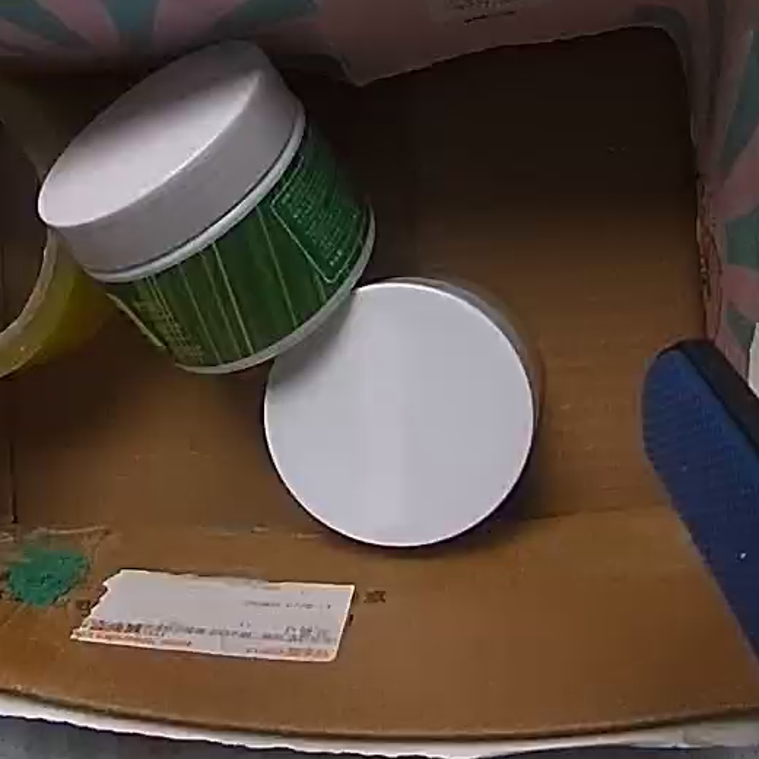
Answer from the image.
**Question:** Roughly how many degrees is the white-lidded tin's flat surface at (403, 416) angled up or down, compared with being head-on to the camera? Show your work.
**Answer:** Normal (right, down, forward): (-0.21, 0.17, -0.96)
Result: down by 12 degrees

